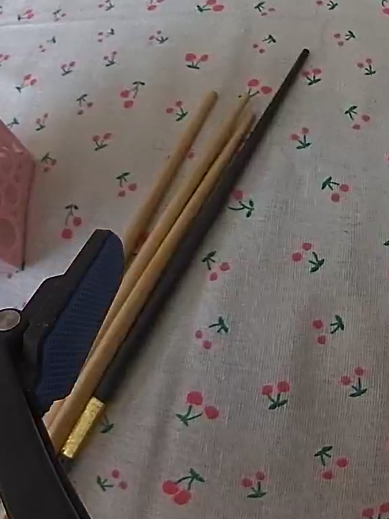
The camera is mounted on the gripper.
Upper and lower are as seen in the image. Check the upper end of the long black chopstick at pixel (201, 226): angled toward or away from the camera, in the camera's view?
away
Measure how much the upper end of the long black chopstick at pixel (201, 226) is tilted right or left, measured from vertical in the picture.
right by 31°
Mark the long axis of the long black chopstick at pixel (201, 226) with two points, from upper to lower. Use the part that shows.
(307, 49) and (98, 400)
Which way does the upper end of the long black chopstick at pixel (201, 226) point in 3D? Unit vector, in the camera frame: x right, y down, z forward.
x=0.50, y=-0.86, z=0.13
